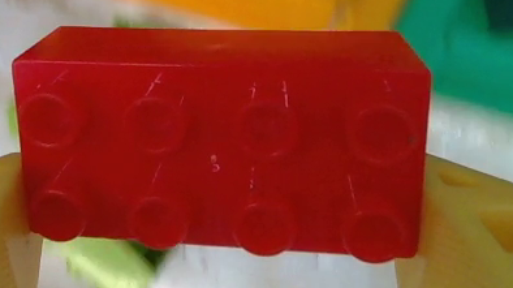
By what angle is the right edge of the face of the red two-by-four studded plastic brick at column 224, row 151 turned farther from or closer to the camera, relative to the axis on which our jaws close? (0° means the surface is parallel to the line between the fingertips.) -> 5 deg closer
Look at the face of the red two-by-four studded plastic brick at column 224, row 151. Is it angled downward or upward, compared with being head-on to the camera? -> Down
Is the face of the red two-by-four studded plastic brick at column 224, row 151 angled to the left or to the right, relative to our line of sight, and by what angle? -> 4 deg left
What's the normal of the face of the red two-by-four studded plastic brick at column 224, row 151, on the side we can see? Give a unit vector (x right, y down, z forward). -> (0.00, 0.45, -0.89)
